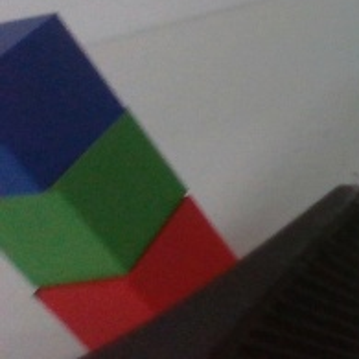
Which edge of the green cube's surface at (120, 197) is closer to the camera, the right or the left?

left

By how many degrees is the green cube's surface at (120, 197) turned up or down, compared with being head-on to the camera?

5 deg up

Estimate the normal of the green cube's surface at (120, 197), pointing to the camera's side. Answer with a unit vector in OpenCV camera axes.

(0.73, -0.08, -0.68)

